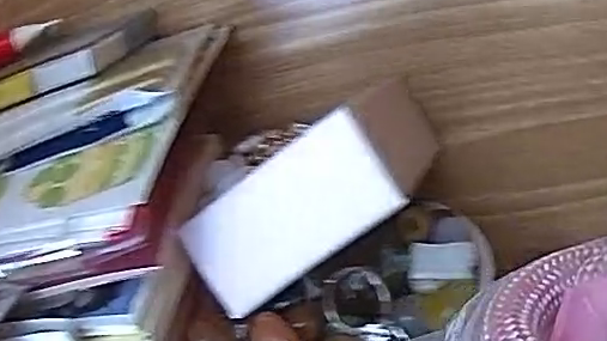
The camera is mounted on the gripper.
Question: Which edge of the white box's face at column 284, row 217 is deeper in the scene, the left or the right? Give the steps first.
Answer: Normal (right, down, forward): (-0.29, 0.30, -0.91)
Result: left

